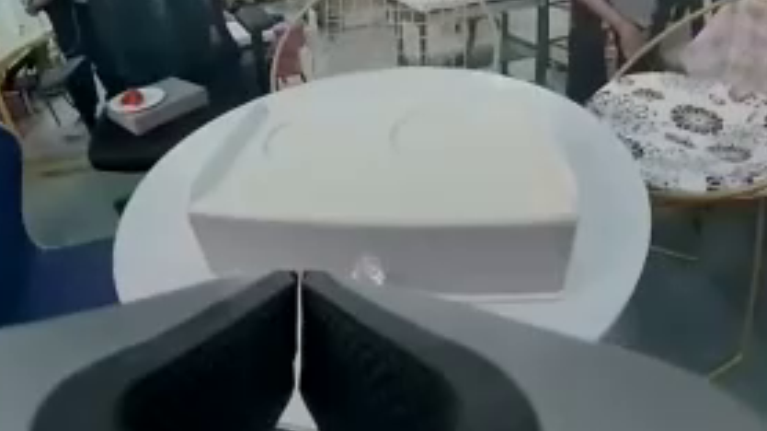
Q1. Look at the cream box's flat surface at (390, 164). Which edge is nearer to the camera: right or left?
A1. Right

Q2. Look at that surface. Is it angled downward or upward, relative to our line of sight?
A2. Up

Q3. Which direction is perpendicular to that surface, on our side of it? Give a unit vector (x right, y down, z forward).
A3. [-0.11, -0.73, -0.68]

